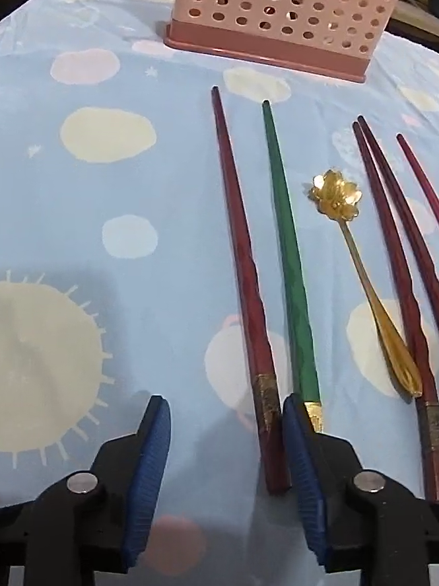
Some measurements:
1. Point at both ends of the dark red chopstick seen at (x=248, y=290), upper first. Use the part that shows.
(x=214, y=87) and (x=278, y=494)
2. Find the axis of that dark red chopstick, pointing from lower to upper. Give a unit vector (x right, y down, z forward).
x=-0.09, y=-0.83, z=0.55
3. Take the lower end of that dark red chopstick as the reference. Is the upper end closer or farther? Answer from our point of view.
farther
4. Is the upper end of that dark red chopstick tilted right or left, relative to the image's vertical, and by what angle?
left by 9°
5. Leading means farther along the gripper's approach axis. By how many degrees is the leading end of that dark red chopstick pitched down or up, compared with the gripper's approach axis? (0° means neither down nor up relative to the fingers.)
up by 42°
